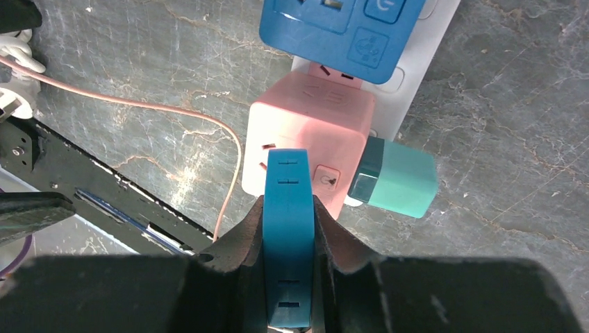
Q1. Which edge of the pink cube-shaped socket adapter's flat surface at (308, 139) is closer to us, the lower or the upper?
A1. upper

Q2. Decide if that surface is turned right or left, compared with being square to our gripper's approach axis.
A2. left

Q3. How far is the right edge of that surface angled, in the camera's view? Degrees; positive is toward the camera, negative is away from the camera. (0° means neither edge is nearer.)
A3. 16

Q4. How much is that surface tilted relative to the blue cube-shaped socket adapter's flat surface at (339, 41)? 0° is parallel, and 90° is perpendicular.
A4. 2 degrees

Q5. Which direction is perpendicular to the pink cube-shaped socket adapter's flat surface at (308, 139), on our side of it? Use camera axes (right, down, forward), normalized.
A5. x=-0.29, y=0.47, z=-0.84

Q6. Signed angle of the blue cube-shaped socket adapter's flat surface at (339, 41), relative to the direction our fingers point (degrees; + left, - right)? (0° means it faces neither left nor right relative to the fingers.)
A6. 18

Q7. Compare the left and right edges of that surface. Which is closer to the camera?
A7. right

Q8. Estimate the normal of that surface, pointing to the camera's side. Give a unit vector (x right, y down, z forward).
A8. x=-0.29, y=0.49, z=-0.82

